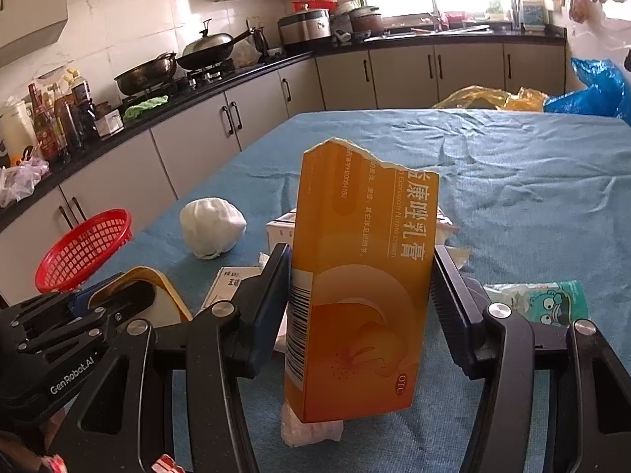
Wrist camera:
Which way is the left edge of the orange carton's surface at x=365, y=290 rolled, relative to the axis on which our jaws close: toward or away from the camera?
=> toward
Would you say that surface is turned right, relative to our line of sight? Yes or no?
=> yes
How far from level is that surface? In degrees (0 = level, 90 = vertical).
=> 58 deg
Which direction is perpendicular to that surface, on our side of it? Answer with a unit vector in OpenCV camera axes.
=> [0.17, 0.04, -0.98]
